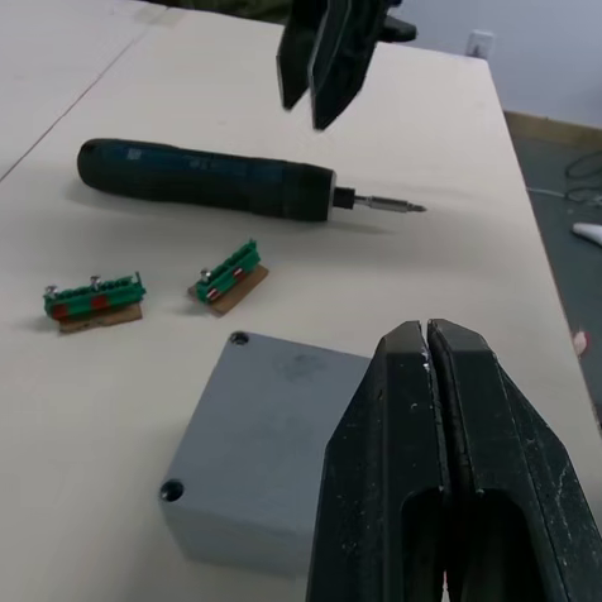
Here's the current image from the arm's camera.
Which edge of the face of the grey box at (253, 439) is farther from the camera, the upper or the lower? Upper
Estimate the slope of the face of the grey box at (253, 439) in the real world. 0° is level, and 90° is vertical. 1°
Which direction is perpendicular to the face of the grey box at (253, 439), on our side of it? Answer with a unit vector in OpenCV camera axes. [0.04, -0.68, -0.73]
